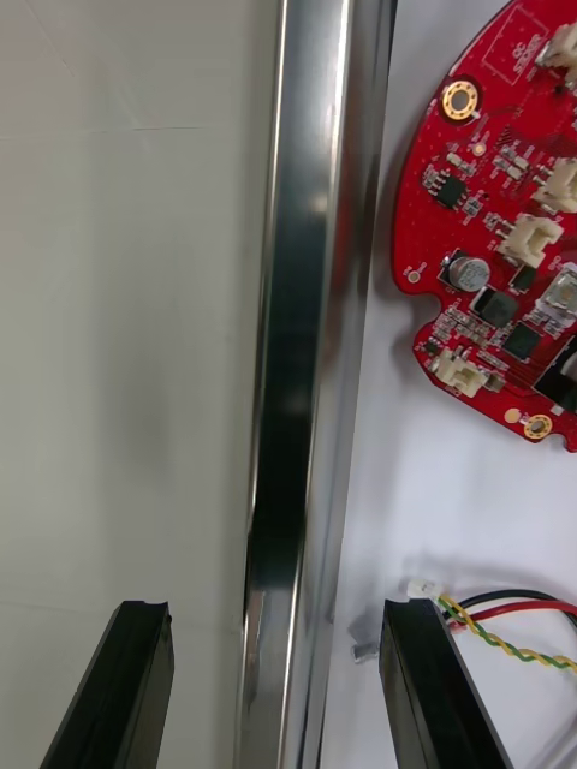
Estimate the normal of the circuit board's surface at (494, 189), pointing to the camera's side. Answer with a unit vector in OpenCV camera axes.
[0.02, 0.35, -0.94]

